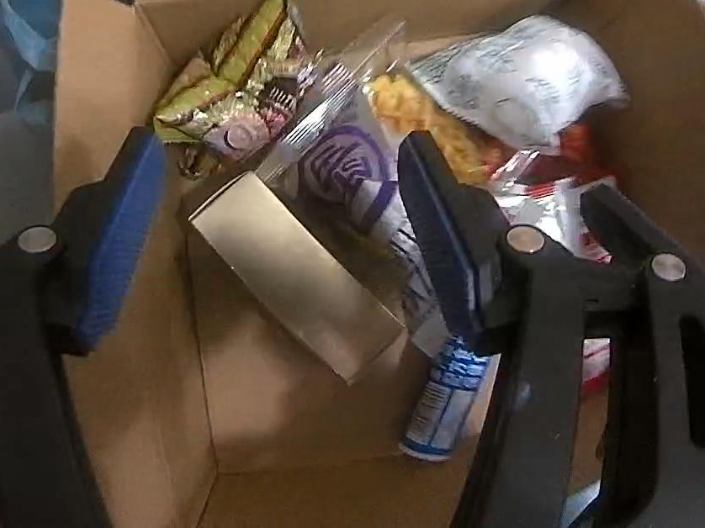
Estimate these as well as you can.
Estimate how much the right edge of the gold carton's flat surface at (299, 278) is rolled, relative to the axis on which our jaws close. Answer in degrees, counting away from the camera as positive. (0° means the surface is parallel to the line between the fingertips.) -2
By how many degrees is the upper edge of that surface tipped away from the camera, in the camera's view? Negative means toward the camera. -4
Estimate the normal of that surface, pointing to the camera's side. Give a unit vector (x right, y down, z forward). (0.12, 0.04, -0.99)
